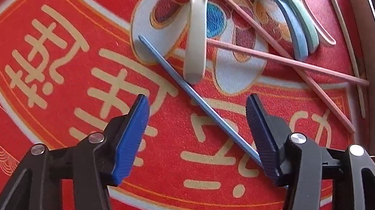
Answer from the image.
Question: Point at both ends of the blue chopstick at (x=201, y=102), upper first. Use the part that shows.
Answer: (x=138, y=35) and (x=266, y=166)

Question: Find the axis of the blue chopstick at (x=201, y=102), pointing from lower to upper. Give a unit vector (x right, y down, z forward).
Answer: x=-0.69, y=-0.73, z=0.00

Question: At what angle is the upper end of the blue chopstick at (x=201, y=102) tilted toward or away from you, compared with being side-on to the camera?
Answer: Toward by 3°

